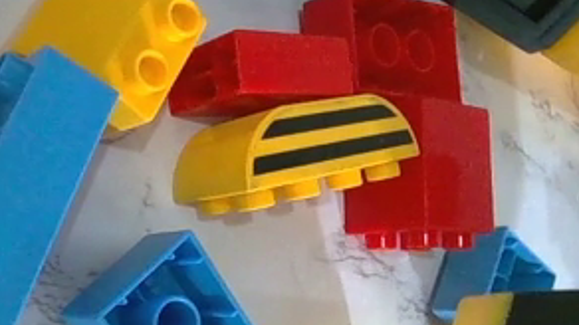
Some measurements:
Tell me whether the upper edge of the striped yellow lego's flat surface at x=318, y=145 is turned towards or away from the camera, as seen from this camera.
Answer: away
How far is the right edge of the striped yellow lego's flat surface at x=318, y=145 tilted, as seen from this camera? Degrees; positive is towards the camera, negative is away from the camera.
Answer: -44
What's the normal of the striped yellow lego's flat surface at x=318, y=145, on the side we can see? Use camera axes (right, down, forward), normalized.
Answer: [0.66, -0.11, -0.74]
